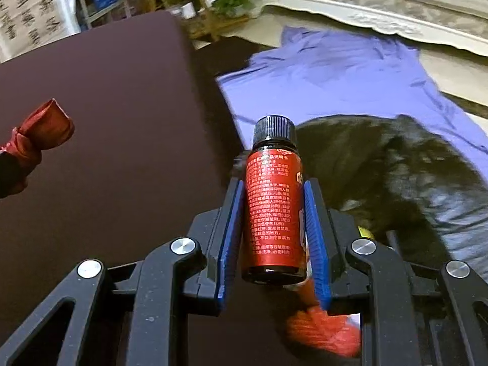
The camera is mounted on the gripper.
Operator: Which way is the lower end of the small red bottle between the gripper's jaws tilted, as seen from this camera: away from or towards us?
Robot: Towards us
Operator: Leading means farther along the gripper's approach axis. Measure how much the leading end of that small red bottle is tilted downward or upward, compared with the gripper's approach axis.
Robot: 31 degrees upward
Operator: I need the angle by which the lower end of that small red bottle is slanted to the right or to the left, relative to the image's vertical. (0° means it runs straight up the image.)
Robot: 0 degrees
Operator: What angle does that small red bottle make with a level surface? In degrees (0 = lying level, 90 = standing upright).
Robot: 5 degrees
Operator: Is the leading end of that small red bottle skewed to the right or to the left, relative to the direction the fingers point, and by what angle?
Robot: 0 degrees
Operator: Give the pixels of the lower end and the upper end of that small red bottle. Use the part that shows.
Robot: column 275, row 285 and column 275, row 115
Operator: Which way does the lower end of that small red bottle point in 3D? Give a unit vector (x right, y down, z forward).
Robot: [-0.06, 0.86, -0.51]
